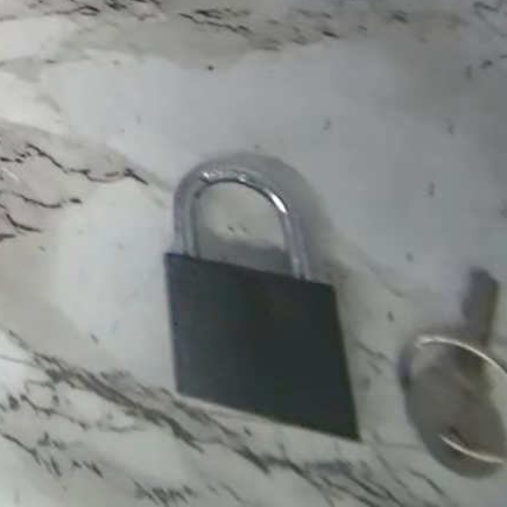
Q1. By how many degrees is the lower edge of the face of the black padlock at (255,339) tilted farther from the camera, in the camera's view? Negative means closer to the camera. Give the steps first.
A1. Normal (right, down, forward): x=0.15, y=-0.15, z=-0.98
Result: -5

